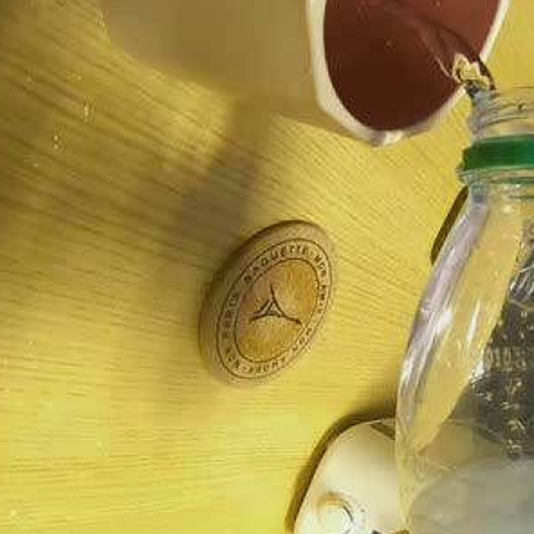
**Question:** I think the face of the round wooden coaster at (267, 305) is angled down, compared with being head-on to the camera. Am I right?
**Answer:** Yes.

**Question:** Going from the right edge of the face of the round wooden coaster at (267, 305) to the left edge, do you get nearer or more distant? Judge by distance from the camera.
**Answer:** Nearer.

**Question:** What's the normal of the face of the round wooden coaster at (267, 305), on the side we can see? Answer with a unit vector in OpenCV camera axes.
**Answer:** x=0.70, y=0.30, z=-0.65

